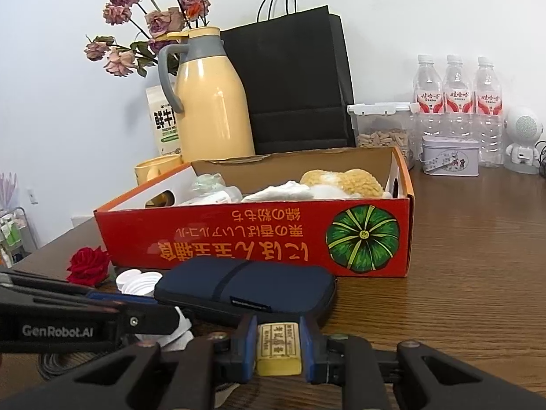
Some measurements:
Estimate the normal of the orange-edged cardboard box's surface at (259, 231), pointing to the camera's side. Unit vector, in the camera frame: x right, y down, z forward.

x=-0.28, y=0.39, z=-0.88

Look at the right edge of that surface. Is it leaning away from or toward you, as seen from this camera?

Toward me.

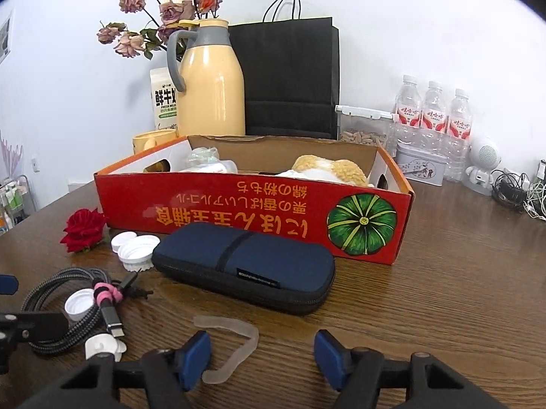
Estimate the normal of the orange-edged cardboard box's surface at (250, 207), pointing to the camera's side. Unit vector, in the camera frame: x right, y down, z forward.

x=-0.23, y=0.41, z=-0.88

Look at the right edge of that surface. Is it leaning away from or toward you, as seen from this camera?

Toward me.

